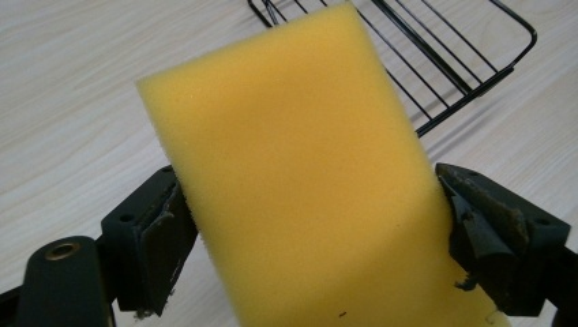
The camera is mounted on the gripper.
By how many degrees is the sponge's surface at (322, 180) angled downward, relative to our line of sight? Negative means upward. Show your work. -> Normal (right, down, forward): (0.10, -0.06, -0.99)
Result: 0
